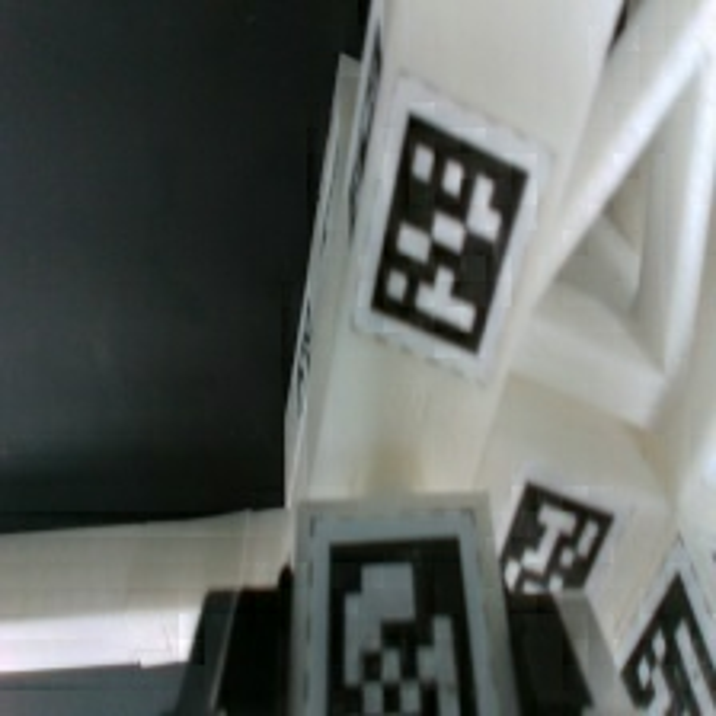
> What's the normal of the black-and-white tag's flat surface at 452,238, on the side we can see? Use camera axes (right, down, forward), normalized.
(-0.02, 0.59, -0.80)
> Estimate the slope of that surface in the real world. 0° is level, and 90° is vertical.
1°
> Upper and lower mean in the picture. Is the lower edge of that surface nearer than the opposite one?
no
